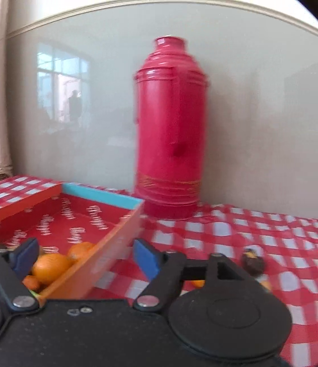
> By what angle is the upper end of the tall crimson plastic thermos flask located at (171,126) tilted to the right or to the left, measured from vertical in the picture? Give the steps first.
Ends: upper (166,36); lower (164,218)
Result: 0°.
